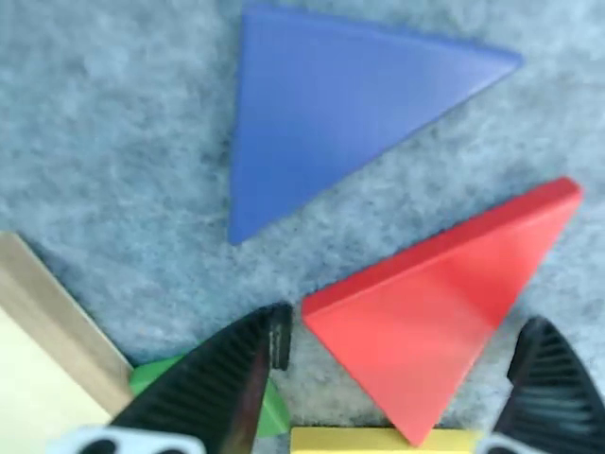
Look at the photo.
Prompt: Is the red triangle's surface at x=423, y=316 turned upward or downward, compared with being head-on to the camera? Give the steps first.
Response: Normal (right, down, forward): x=-0.01, y=0.58, z=-0.81
Result: downward

